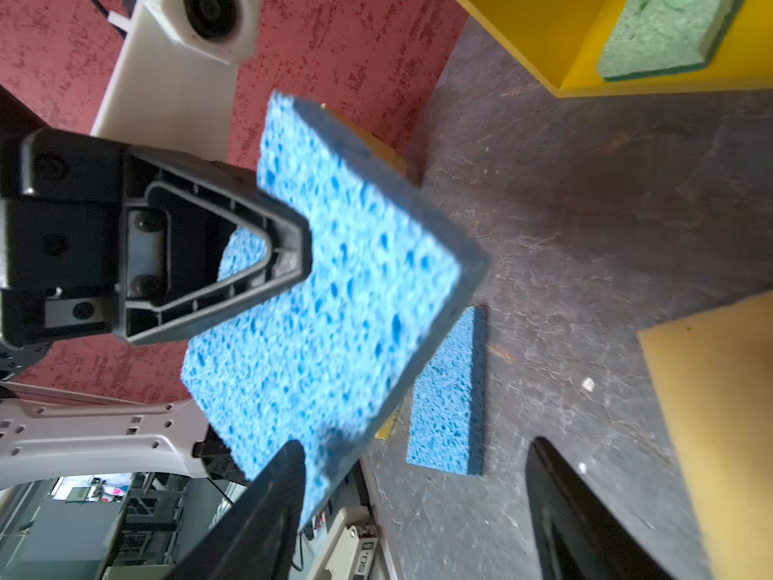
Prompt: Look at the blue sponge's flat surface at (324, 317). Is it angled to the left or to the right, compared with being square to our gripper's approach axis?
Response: Left.

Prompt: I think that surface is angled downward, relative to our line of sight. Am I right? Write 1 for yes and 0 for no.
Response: 1

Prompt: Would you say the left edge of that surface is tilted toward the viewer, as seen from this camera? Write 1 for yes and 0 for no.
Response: 0

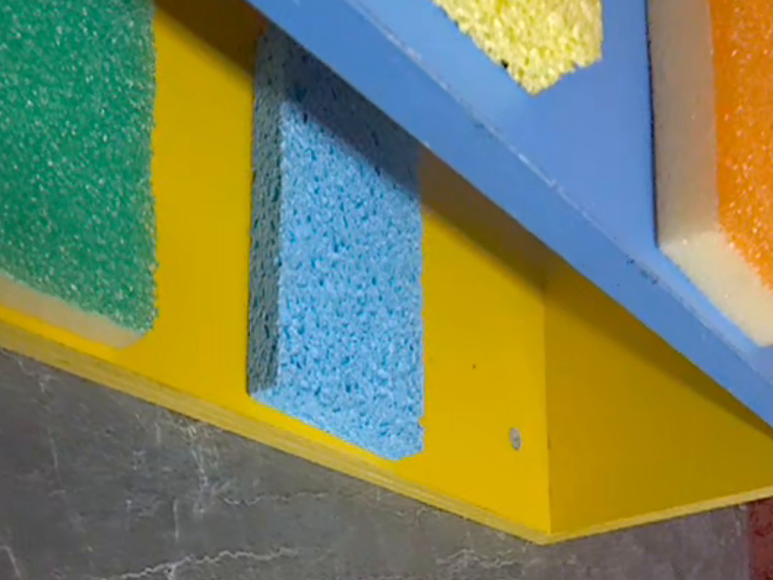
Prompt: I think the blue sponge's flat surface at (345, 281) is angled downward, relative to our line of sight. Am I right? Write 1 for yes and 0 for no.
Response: 0

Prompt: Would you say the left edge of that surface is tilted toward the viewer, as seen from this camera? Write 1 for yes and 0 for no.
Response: 1

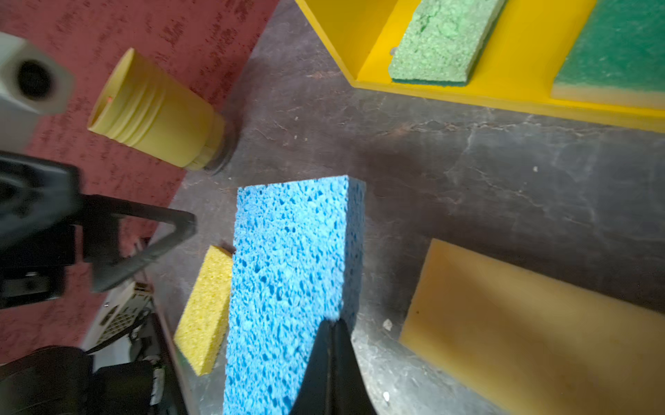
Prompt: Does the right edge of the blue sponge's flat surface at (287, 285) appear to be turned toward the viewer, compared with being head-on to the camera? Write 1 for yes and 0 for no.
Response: 1

